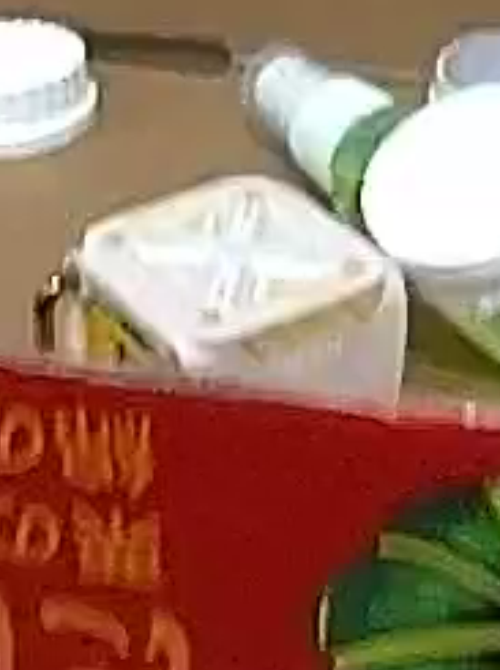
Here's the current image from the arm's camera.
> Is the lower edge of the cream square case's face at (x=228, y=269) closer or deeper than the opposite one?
Closer.
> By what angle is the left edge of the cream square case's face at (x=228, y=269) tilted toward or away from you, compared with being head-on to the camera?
0°.
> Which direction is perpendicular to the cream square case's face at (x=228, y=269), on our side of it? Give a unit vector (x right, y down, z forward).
[0.01, -0.81, -0.59]
